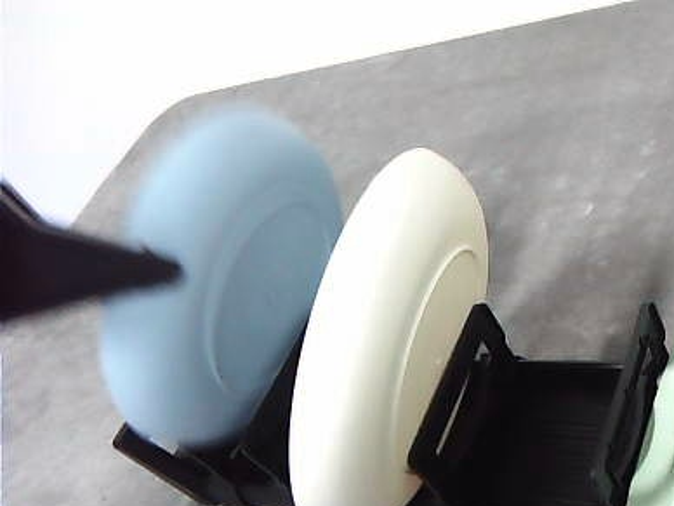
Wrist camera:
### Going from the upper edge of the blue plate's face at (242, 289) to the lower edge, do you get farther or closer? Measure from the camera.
farther

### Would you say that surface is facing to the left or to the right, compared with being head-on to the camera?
right

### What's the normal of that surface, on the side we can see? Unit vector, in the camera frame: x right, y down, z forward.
[0.85, 0.26, -0.46]

